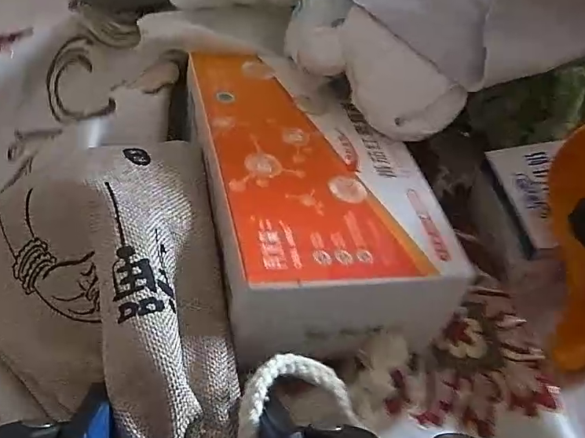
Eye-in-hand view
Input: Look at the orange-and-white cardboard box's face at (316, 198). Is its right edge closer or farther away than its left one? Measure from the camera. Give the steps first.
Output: Normal (right, down, forward): x=0.22, y=-0.69, z=-0.69
Result: Farther away
